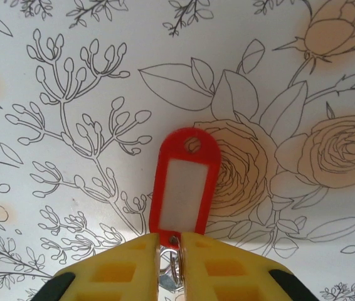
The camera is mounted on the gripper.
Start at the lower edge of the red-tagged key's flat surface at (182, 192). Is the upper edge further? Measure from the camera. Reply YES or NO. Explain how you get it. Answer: Normal (right, down, forward): [-0.09, 0.35, -0.93]
Result: NO
